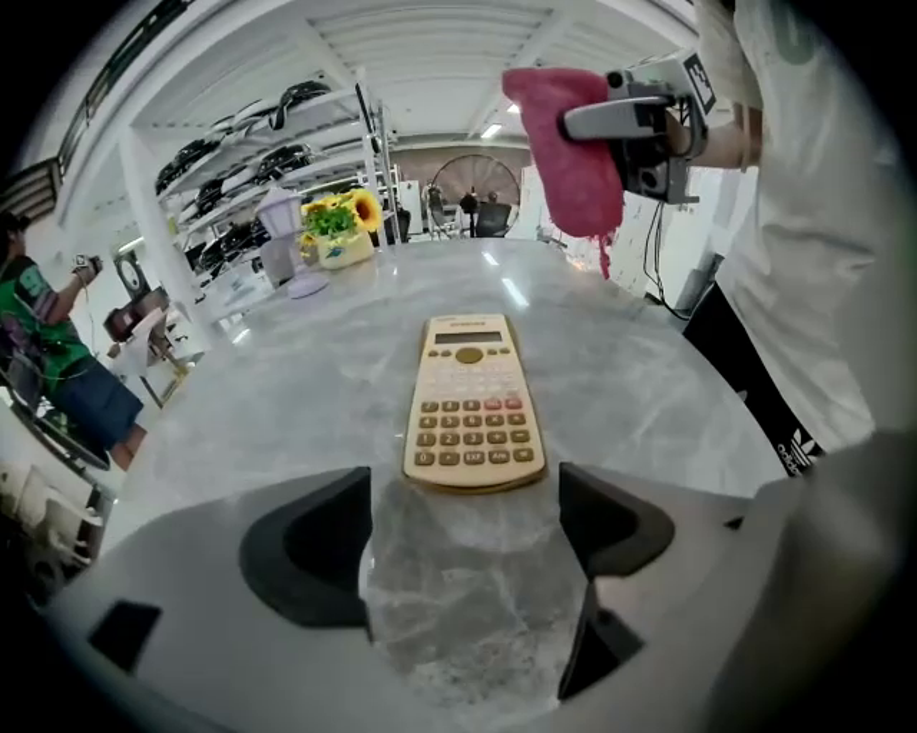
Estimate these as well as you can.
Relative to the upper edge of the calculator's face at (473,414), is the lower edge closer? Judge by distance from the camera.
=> Yes
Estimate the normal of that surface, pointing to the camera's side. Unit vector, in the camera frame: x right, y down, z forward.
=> x=-0.03, y=-0.73, z=-0.68
